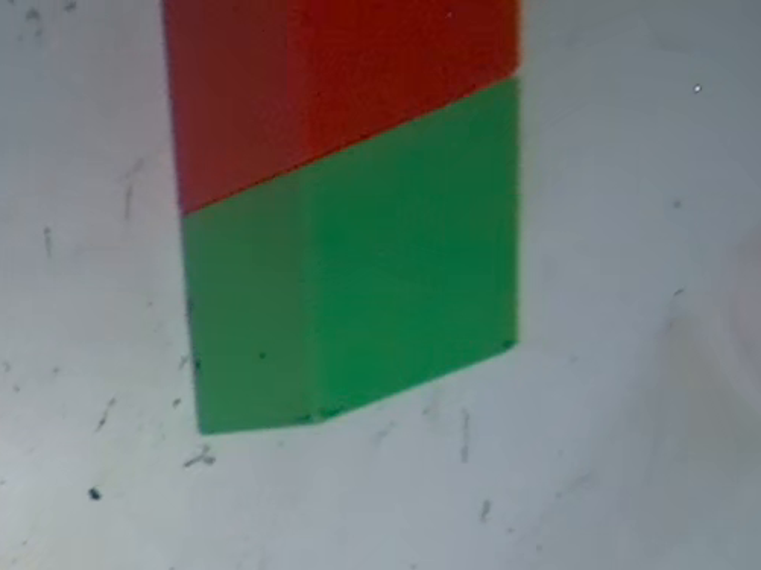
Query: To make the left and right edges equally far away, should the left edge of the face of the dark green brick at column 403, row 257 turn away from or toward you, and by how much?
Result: turn it away from me by 36 deg
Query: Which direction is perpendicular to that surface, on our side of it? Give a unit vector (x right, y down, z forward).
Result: [0.59, -0.04, -0.81]
